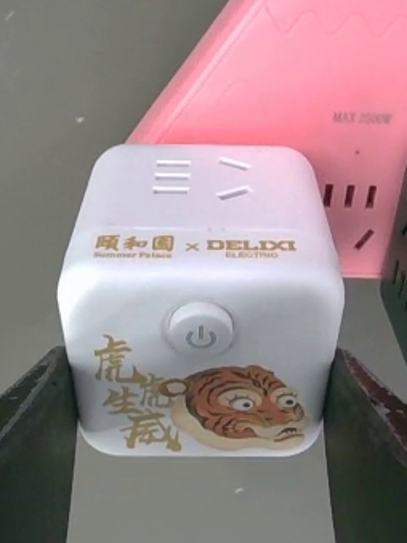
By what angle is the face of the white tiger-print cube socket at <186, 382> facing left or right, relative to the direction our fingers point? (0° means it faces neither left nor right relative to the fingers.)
Right by 1 degree
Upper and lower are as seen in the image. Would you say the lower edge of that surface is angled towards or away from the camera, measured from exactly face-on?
Away
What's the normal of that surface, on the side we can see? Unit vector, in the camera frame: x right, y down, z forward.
[0.00, 0.51, -0.86]
